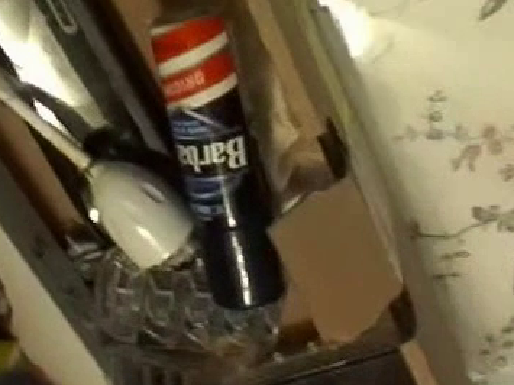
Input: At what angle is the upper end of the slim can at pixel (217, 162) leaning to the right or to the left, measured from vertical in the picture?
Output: 13° to the left
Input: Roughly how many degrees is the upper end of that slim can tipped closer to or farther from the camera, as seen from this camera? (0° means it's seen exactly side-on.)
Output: 18° closer to the camera
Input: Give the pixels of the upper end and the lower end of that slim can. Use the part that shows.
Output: (183, 18) and (251, 311)
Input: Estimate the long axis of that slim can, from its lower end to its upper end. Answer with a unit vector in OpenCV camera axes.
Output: x=-0.20, y=-0.92, z=-0.33
